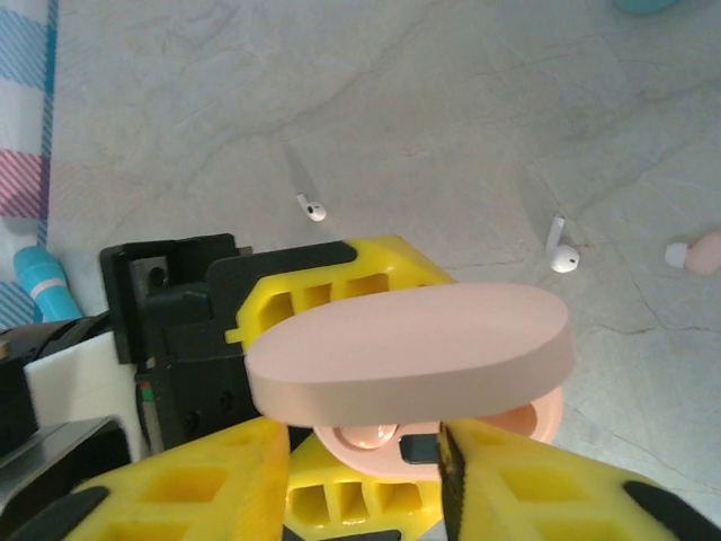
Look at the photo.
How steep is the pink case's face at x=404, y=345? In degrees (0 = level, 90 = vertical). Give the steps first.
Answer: Normal (right, down, forward): x=-0.21, y=-0.91, z=-0.34
Up: x=-0.51, y=0.00, z=-0.86
Result: 66°
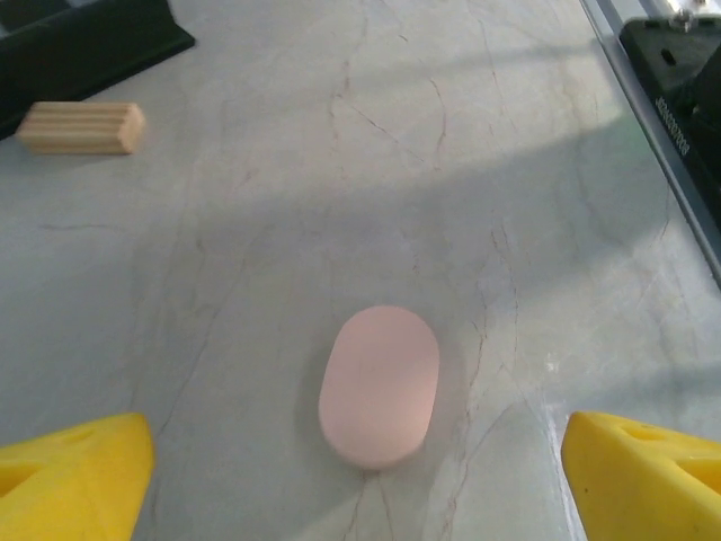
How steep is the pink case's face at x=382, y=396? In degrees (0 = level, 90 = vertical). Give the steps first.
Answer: Normal (right, down, forward): x=0.01, y=-0.50, z=-0.87
Up: x=-0.02, y=-0.51, z=-0.86
Result: 1°
